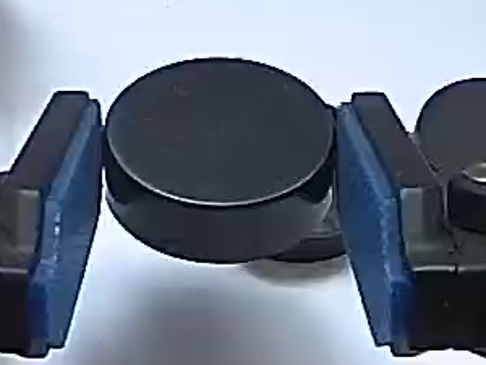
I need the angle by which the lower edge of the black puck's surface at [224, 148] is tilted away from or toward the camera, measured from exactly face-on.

39° toward

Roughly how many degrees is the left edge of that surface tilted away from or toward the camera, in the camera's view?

2° toward

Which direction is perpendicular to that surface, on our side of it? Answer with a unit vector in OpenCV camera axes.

[0.04, -0.61, -0.79]

